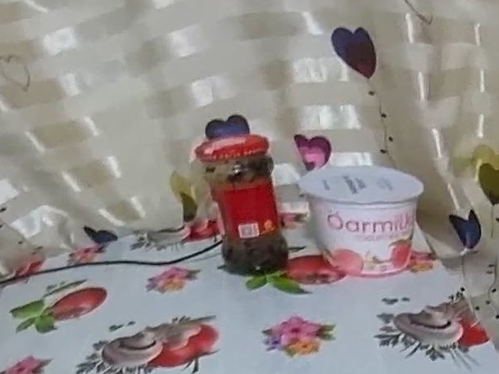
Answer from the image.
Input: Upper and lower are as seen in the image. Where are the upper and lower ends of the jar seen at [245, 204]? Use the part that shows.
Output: [230, 135] and [258, 274]
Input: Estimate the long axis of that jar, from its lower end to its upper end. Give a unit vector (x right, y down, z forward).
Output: [-0.15, -0.94, -0.31]
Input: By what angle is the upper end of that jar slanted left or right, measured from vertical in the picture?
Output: 11 degrees left.
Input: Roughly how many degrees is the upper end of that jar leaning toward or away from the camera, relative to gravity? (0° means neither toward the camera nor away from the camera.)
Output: 1 degree toward.
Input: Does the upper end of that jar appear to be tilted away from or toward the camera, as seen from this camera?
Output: Toward.
